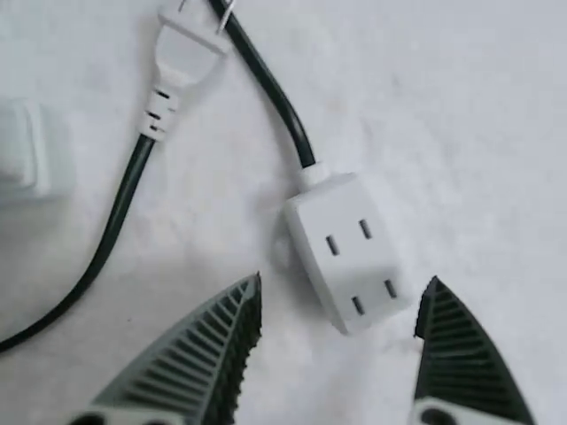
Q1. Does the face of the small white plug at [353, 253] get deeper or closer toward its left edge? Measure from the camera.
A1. closer

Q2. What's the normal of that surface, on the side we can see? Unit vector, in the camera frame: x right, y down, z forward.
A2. [0.15, 0.05, -0.99]

